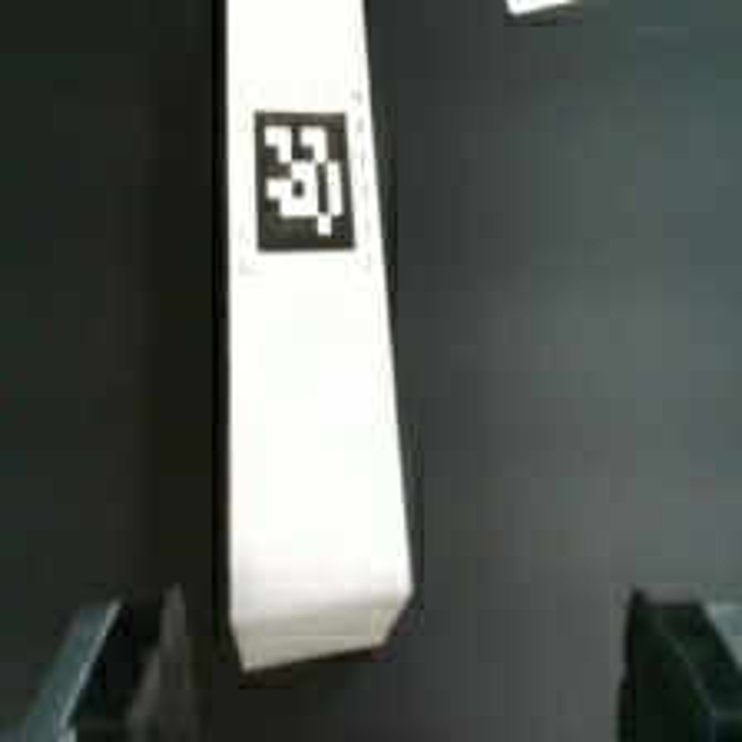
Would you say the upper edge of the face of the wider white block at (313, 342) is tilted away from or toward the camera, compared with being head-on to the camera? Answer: away
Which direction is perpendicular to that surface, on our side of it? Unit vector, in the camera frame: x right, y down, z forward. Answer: (0.13, -0.44, -0.89)
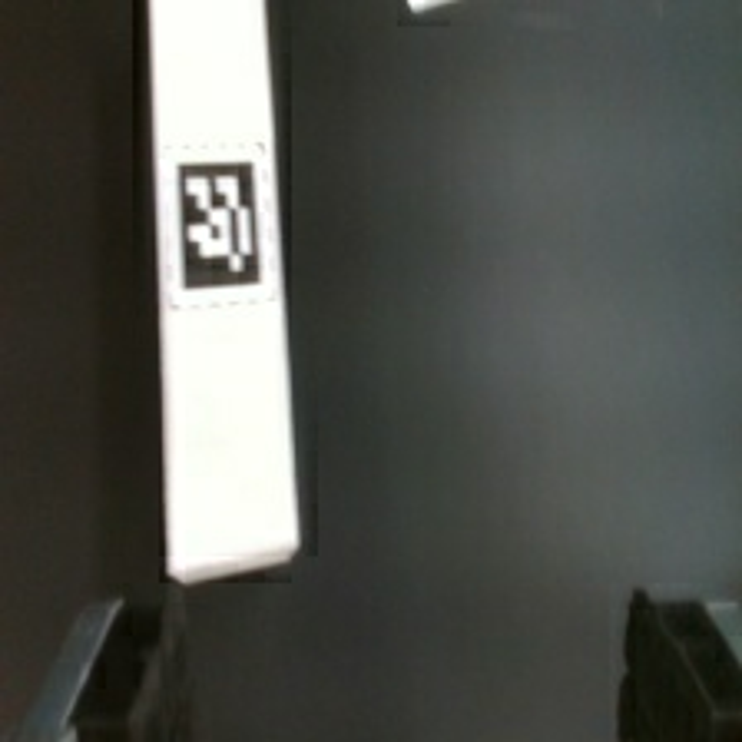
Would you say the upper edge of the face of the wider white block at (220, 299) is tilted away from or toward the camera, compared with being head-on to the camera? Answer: away
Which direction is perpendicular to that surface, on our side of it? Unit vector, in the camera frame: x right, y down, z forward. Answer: (0.19, -0.26, -0.95)
